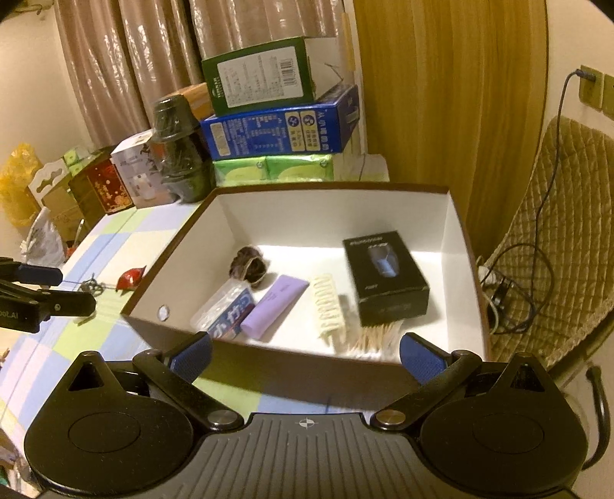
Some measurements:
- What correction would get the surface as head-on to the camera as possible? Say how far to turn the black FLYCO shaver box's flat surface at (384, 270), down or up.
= Turn it down by 53°.
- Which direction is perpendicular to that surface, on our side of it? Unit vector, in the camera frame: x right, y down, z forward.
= (-0.19, -0.83, -0.52)
